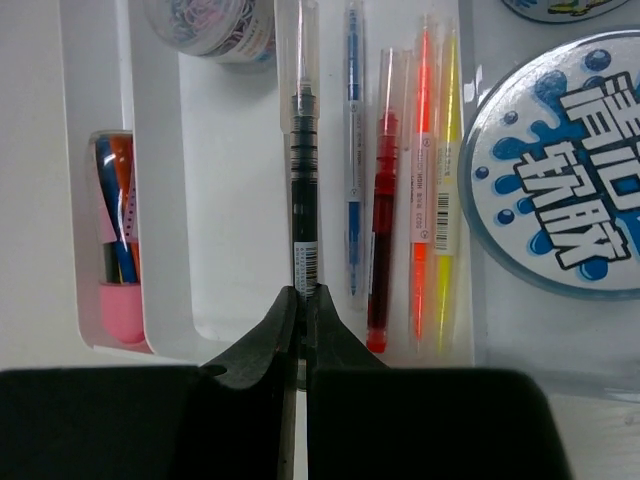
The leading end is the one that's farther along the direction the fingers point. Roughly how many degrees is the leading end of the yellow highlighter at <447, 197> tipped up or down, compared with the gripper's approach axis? 43° up
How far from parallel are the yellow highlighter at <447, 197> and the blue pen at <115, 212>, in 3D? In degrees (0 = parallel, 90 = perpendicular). 9°
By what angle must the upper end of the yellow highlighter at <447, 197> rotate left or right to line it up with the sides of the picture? turn it 1° left
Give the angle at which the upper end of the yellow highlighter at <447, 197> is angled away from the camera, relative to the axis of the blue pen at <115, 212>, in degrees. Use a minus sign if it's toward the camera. 6
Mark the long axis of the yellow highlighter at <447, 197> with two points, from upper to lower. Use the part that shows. <450, 22> and <443, 357>
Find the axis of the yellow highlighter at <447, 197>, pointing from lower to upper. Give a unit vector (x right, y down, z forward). x=0.01, y=-1.00, z=-0.05
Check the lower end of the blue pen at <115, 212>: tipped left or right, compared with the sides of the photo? right
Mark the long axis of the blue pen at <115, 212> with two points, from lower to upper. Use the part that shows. <129, 283> and <100, 136>
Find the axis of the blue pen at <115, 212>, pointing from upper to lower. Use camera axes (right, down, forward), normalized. x=0.14, y=0.98, z=0.11
